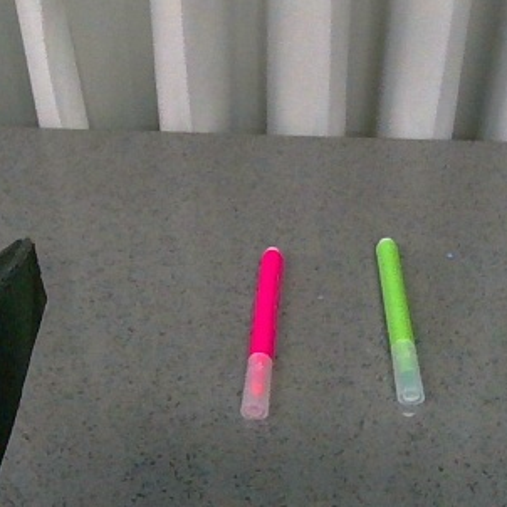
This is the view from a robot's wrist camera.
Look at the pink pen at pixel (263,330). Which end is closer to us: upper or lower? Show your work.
Ends: upper (273,247); lower (253,419)
Axis, lower to upper (right, down, forward): [0.10, -0.67, 0.73]
Result: lower
